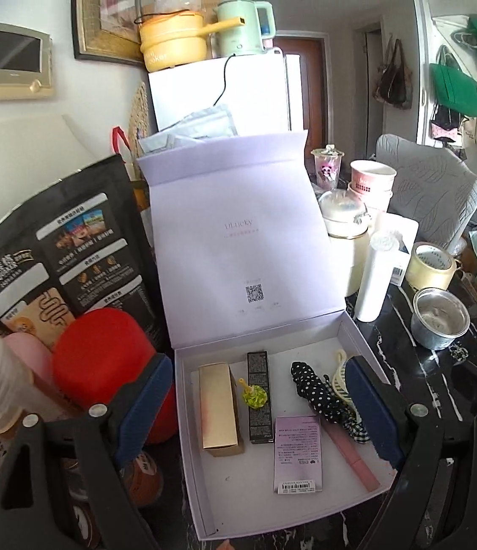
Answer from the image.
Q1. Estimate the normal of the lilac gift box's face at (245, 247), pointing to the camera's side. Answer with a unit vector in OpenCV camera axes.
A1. x=0.01, y=-0.18, z=-0.98

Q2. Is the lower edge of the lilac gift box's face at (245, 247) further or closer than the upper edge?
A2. Closer.

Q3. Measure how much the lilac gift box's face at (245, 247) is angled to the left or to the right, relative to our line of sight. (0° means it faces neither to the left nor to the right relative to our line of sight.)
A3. Right by 2 degrees.

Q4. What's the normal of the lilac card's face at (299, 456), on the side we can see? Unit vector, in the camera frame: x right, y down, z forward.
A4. x=-0.12, y=-0.76, z=-0.64

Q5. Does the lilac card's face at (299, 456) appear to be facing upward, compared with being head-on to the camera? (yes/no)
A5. Yes.

